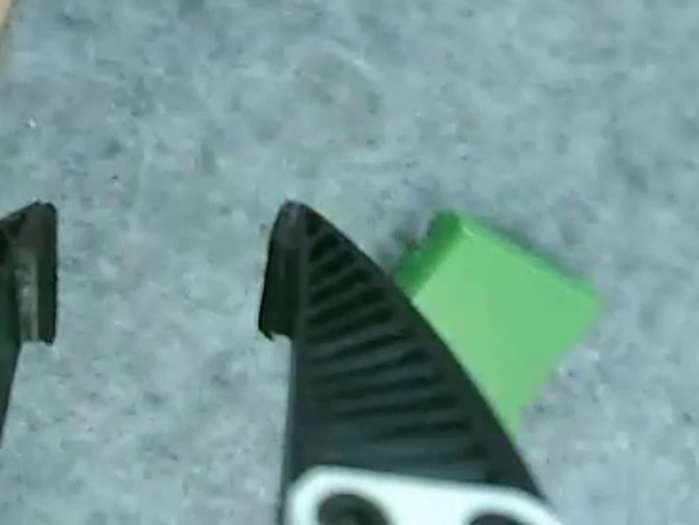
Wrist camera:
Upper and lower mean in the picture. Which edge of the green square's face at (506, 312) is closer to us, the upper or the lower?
The upper edge
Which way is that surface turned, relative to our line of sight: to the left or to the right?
To the right
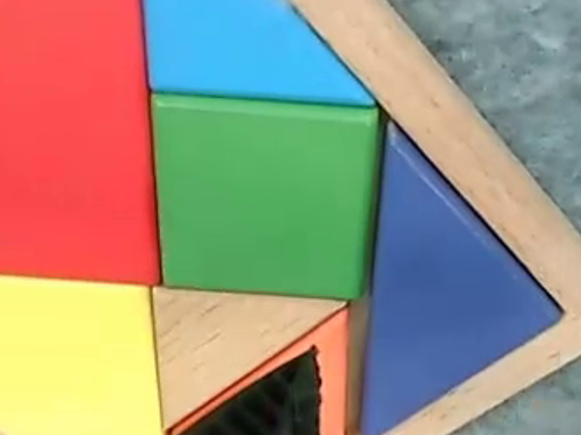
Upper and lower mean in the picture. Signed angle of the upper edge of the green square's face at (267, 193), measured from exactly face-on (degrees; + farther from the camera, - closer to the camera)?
-26
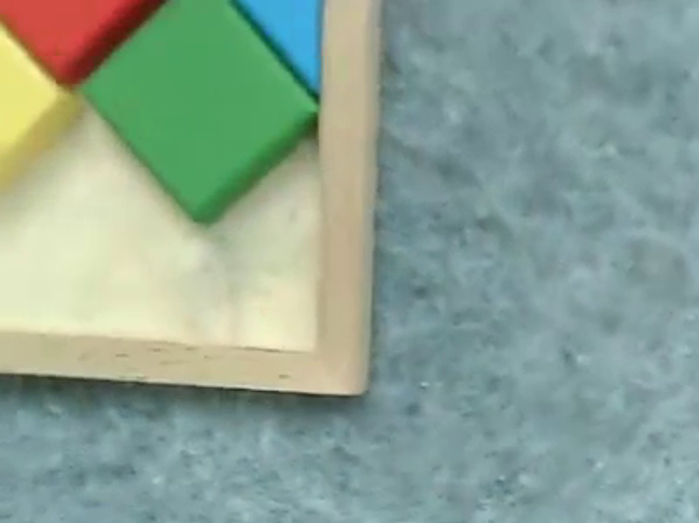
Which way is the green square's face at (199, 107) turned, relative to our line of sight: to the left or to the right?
To the left
